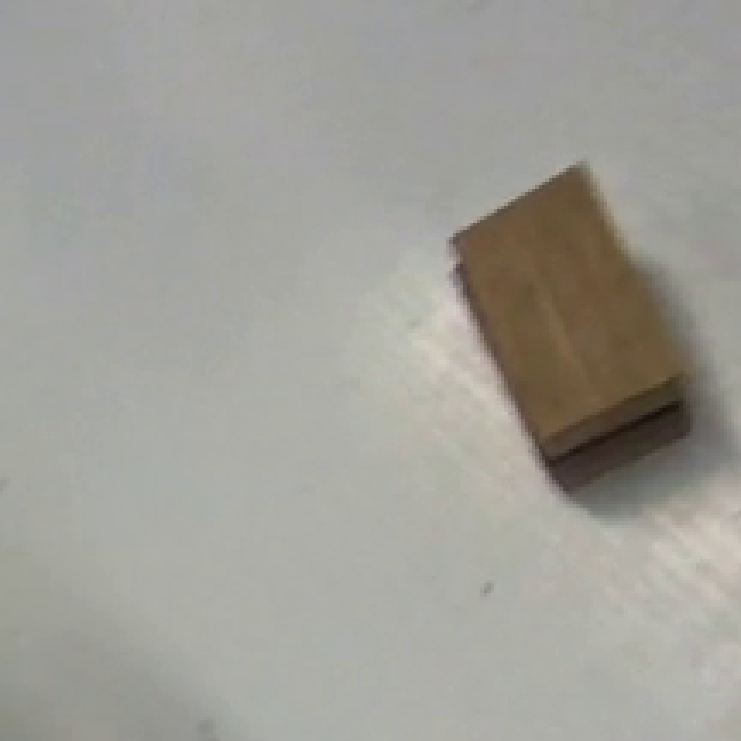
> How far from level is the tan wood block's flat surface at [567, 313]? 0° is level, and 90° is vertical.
0 degrees.
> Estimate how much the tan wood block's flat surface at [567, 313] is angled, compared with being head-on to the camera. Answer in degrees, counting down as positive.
-19
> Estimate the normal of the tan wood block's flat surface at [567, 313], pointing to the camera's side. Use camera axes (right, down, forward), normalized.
[-0.33, -0.29, -0.90]
